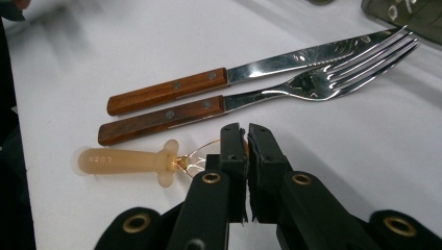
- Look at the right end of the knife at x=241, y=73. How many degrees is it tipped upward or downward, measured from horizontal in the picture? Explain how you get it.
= Ends: right x=402, y=34; left x=106, y=107
Result: Upward by 14 deg
